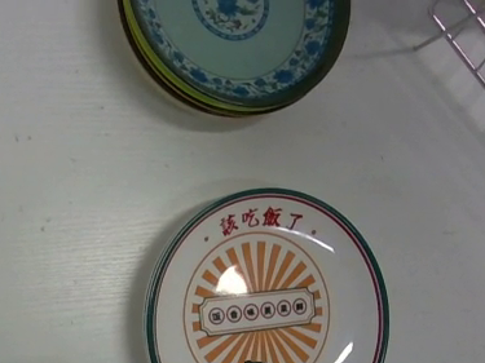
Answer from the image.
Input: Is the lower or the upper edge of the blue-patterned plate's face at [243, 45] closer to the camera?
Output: the lower edge
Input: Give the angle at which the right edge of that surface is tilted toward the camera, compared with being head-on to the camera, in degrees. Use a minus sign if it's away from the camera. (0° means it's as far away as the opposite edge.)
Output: -29
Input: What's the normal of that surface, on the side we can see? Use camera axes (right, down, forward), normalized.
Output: [0.44, -0.29, -0.85]
